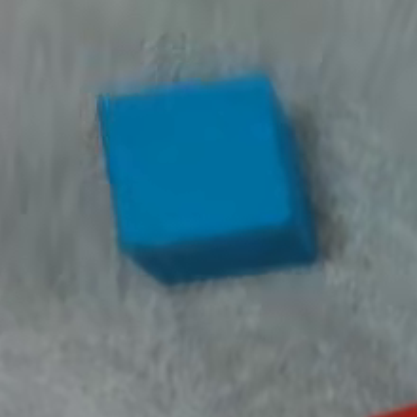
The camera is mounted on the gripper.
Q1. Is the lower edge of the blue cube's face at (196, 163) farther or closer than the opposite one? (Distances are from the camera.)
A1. closer

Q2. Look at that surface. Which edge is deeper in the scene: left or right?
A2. left

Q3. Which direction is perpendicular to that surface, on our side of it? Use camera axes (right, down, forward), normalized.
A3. x=-0.16, y=-0.22, z=-0.96

